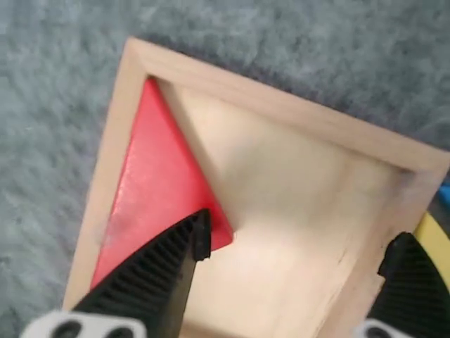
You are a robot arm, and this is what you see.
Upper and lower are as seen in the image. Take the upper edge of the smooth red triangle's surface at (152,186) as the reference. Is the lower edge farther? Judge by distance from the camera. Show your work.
Normal (right, down, forward): (-0.05, 0.29, -0.95)
Result: yep

